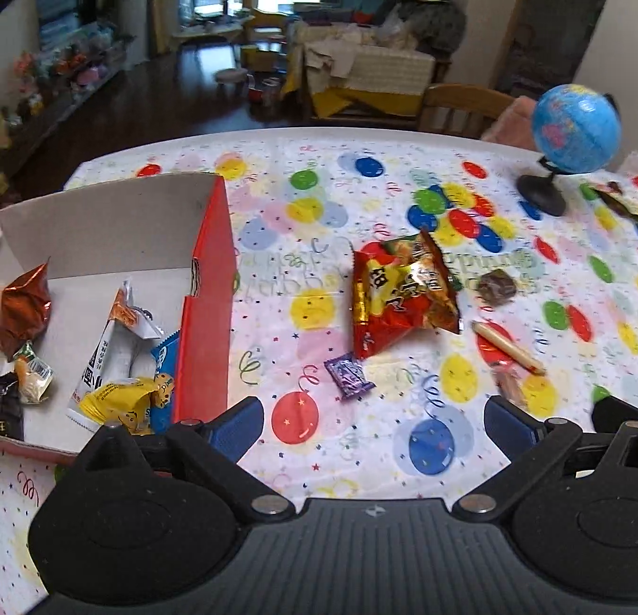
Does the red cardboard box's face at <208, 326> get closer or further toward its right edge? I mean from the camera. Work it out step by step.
Normal (right, down, forward): [1.00, -0.04, 0.05]
Result: further
